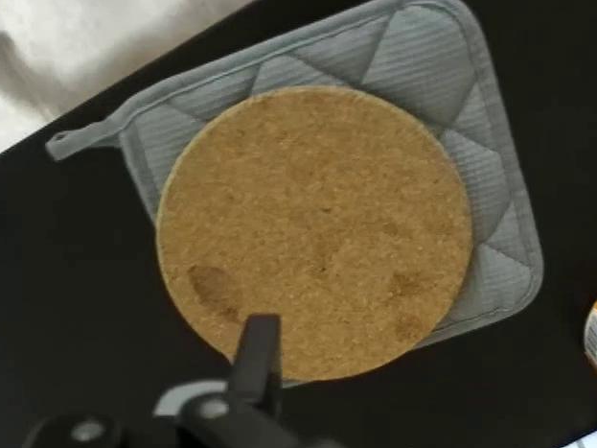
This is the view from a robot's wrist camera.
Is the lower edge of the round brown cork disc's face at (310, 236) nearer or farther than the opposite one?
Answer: Farther
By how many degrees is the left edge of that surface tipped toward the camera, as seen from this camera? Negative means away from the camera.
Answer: 0
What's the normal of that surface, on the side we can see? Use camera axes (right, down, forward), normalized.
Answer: x=-0.02, y=0.35, z=-0.94
